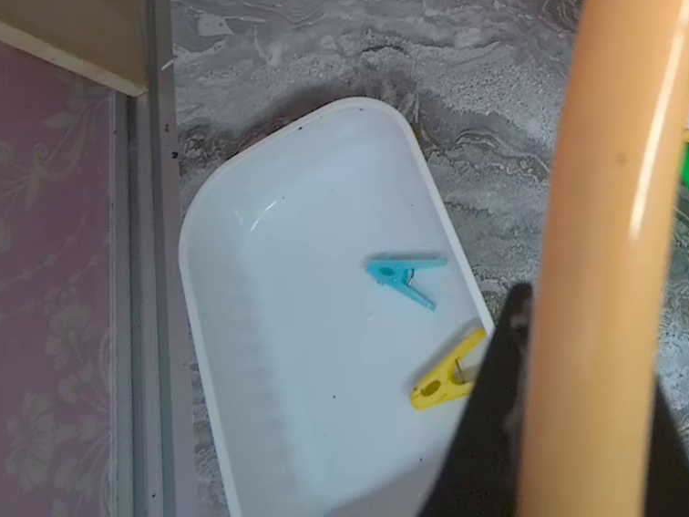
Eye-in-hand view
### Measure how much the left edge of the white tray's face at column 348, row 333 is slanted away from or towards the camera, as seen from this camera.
Away by 21 degrees

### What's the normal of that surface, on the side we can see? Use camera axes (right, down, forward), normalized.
x=-0.36, y=-0.11, z=-0.93

